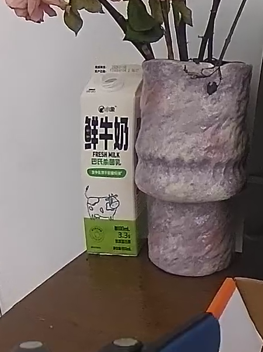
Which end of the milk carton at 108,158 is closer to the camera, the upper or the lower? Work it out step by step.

Ends: lower 114,257; upper 111,60
Axis, upper to lower (right, down, forward): x=0.02, y=0.98, z=0.21
Result: The upper end.

